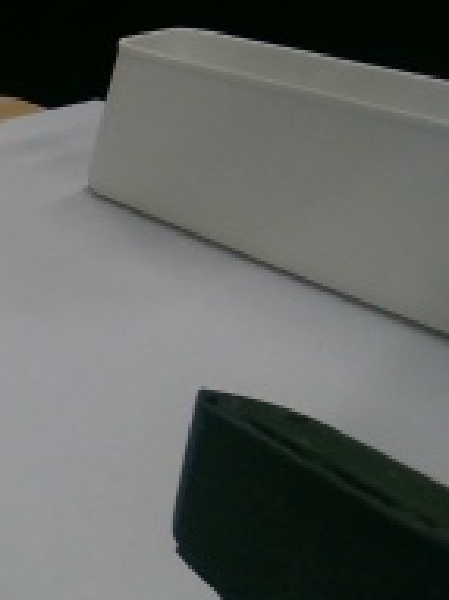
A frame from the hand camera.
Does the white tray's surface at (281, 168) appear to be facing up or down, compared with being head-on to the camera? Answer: down
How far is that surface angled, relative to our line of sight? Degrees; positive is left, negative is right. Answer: 21
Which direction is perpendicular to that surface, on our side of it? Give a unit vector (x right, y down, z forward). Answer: x=-0.41, y=0.32, z=-0.86
